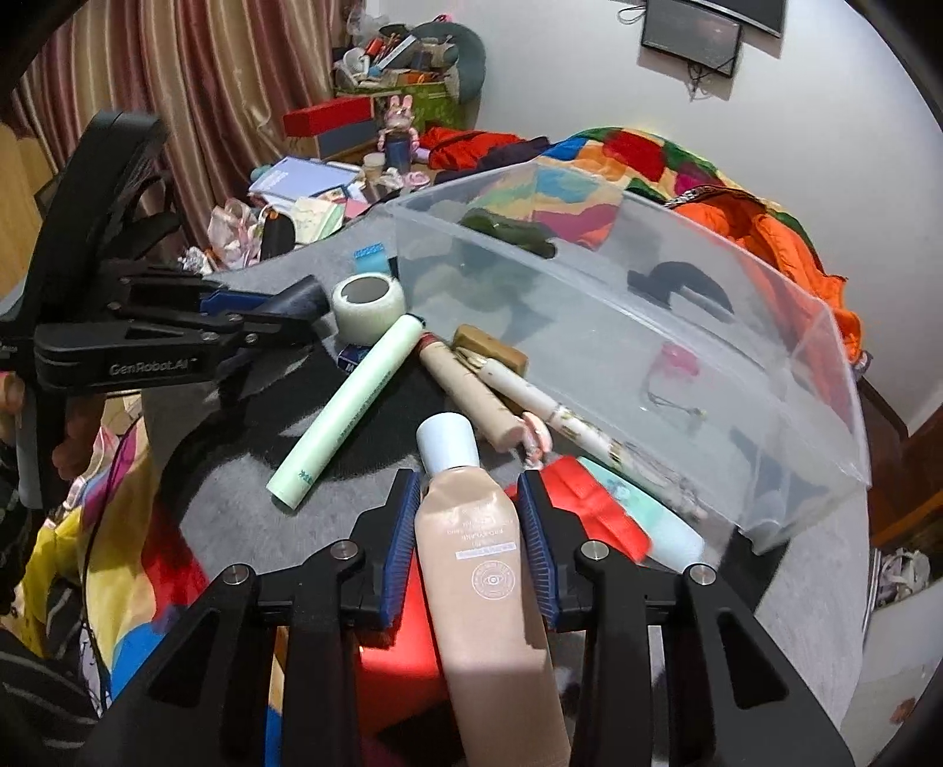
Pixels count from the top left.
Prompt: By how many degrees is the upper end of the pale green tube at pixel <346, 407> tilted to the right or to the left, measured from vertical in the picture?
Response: 37° right.

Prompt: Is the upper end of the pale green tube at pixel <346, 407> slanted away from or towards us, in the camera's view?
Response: Away.

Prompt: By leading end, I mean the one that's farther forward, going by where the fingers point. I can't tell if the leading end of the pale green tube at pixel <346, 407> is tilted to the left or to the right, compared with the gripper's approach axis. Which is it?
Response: Right.

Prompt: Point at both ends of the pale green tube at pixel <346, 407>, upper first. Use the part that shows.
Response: <418, 318> and <279, 500>

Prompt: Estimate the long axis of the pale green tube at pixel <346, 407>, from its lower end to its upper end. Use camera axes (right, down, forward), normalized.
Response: [0.43, -0.71, 0.55]

